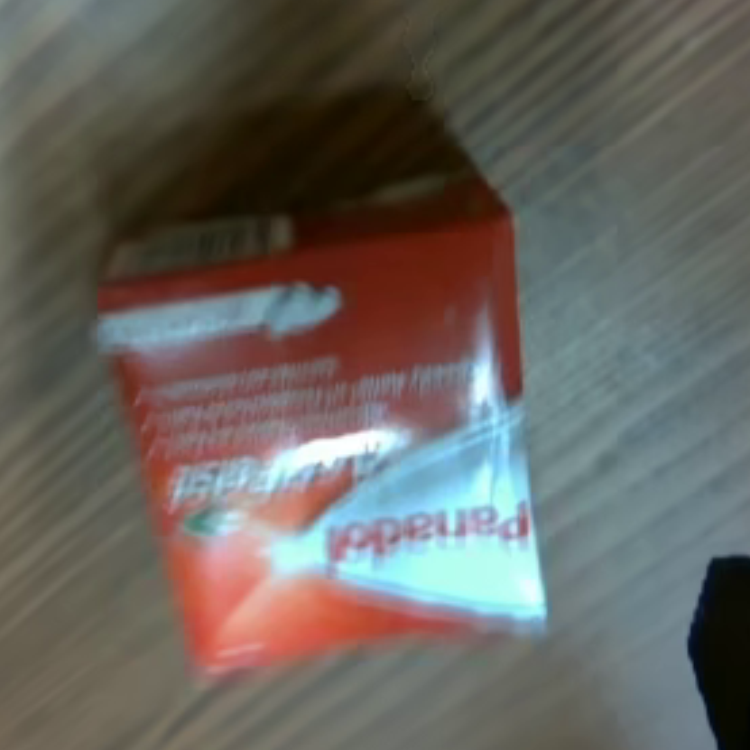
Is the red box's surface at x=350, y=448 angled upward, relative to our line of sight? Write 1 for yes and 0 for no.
0

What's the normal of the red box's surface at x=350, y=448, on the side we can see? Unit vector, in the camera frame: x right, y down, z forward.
(0.11, 0.49, -0.86)

